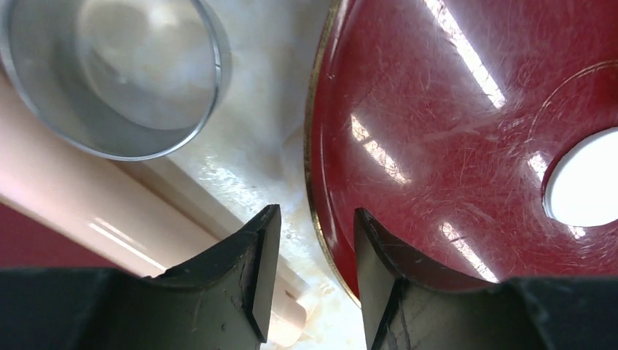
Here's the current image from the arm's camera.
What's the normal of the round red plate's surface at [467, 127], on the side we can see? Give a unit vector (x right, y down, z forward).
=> (0.06, 0.39, -0.92)
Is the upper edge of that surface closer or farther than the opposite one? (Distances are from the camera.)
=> closer
